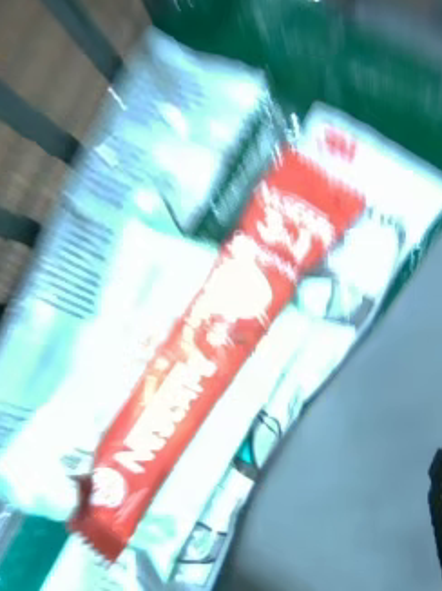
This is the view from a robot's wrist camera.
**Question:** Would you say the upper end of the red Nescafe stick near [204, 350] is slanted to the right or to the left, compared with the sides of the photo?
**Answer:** To the right.

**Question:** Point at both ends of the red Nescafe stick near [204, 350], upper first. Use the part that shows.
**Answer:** [326, 167] and [78, 537]

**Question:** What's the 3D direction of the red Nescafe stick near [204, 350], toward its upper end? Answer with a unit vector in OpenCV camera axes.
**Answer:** (0.55, -0.83, 0.11)

